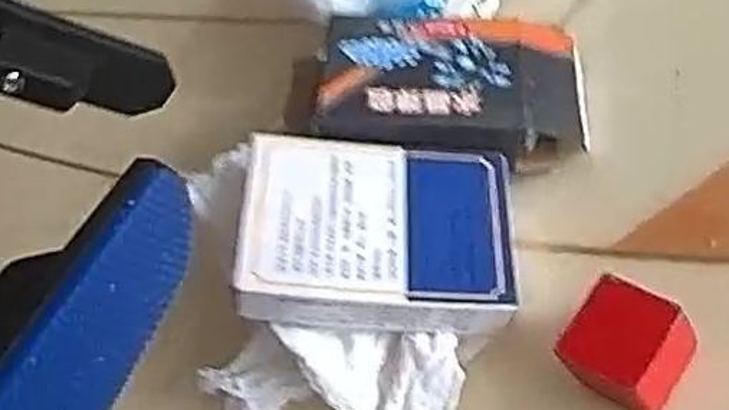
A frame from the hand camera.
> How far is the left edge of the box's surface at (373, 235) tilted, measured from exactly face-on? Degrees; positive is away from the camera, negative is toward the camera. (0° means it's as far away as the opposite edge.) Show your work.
Normal (right, down, forward): (0.07, -0.56, -0.83)
Result: -5
